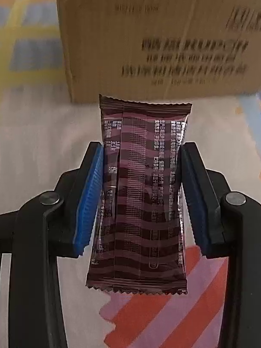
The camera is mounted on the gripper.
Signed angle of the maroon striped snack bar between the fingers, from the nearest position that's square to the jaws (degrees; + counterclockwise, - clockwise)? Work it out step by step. Ends: upper (x=143, y=97); lower (x=139, y=294)
Axis, lower to upper (right, down, forward): x=0.03, y=-1.00, z=0.07
Fingers: x=0.03, y=-0.58, z=0.82
Result: -1
